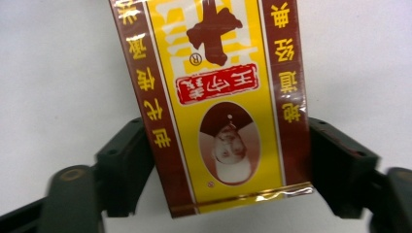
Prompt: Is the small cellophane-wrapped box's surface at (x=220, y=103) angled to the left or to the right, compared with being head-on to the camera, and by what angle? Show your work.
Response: Normal (right, down, forward): (0.01, 0.26, -0.96)
Result: 4 degrees right

